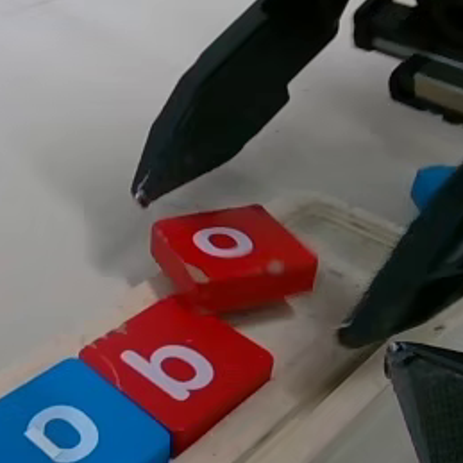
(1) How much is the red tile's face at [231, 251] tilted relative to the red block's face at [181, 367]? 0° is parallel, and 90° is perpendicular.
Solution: 1 degree
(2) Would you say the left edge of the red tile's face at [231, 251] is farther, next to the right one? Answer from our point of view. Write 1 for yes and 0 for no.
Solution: 0
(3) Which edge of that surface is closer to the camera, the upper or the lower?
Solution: lower
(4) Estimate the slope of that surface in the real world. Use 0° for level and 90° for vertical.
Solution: 2 degrees
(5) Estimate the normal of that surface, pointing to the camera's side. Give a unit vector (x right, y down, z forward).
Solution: [0.13, -0.82, -0.55]
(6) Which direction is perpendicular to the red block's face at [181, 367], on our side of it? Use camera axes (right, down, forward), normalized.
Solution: [0.11, -0.82, -0.55]
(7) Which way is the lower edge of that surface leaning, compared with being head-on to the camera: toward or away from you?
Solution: toward
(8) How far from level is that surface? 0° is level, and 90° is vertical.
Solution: 1 degree
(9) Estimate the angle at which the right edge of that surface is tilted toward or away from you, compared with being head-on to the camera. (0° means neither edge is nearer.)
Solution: 7 degrees away
